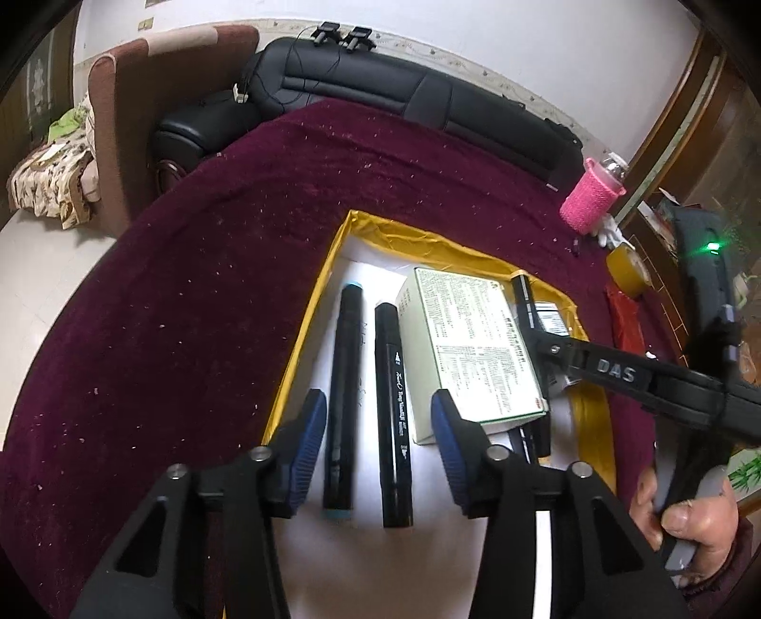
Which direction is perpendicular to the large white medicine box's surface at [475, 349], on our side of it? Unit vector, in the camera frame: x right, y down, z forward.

(0.29, -0.57, -0.77)

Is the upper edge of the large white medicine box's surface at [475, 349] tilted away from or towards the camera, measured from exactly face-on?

away from the camera

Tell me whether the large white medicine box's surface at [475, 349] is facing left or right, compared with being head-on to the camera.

right

